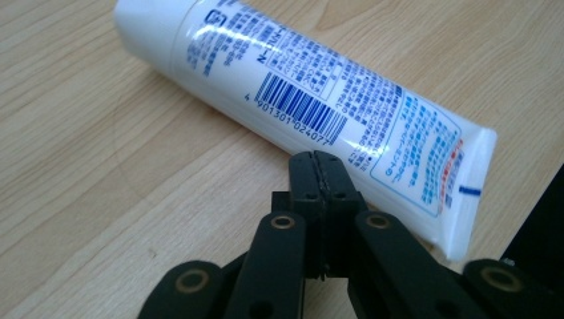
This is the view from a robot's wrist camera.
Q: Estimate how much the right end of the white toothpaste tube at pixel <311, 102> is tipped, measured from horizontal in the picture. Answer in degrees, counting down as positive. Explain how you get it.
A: Ends: right <504, 202>; left <117, 3>
Result: 27
